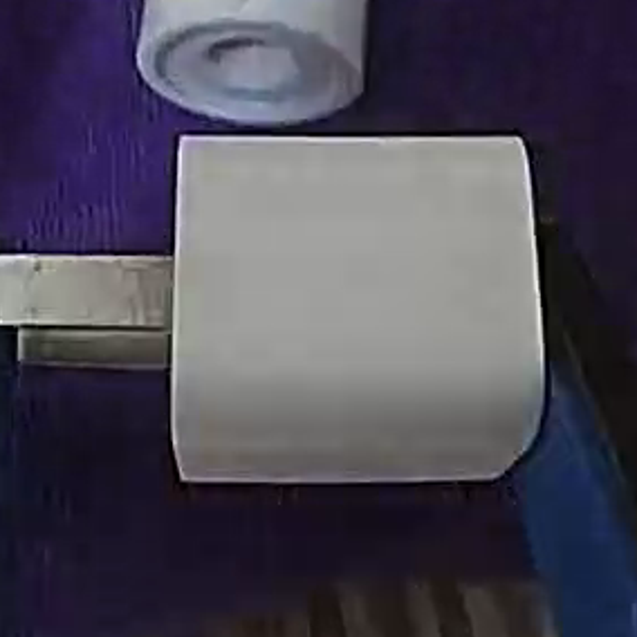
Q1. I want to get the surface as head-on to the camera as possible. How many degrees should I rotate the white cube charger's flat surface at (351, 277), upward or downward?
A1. Turn it 18 deg down.

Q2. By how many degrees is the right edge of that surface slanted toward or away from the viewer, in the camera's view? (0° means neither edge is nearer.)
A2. 4 deg away.

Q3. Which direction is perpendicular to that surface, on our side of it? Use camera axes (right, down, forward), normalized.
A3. [0.05, -0.28, -0.96]

